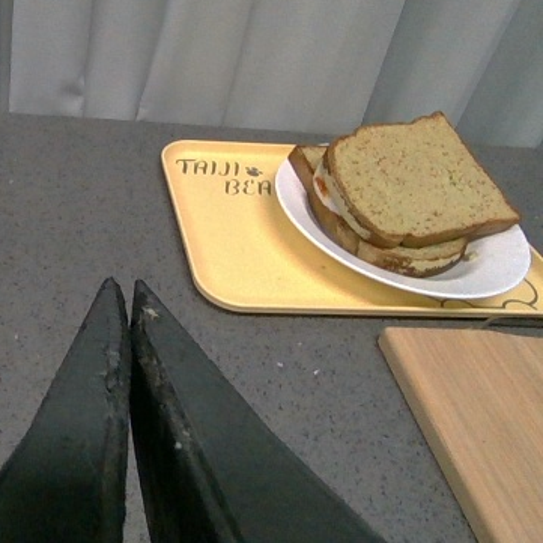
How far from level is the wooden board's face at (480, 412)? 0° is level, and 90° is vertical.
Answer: 2°
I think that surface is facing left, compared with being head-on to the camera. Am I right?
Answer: No
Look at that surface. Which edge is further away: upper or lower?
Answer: Upper
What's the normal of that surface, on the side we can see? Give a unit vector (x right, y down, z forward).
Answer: [0.30, -0.72, -0.63]
